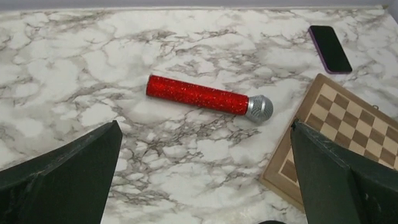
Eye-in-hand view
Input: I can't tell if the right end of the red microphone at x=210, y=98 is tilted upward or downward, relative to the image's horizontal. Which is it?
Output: Down.
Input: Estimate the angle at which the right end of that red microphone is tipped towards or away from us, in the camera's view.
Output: Away by 4°.
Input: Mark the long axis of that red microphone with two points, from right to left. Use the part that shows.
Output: x=272, y=113 and x=147, y=83
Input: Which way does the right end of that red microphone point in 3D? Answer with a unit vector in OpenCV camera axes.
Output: [0.97, 0.23, 0.04]
